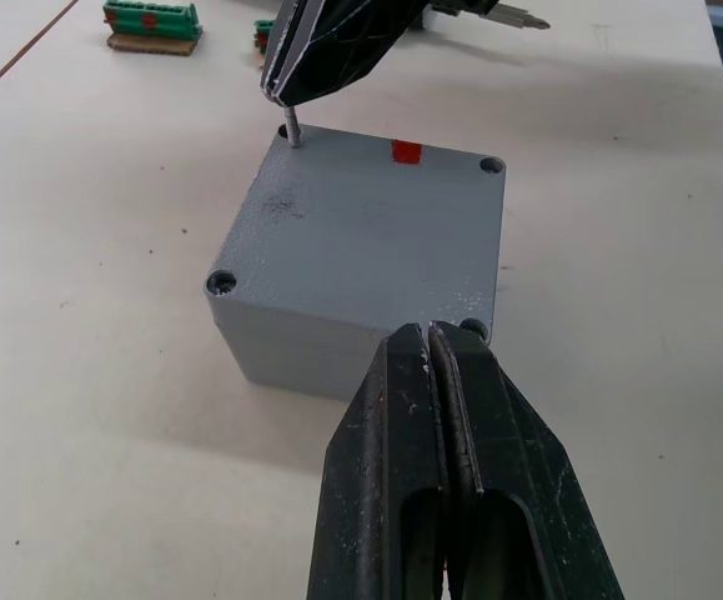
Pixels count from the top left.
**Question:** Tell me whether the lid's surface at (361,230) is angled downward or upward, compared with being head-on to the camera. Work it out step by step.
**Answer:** Normal (right, down, forward): (0.02, -0.53, -0.85)
Result: up

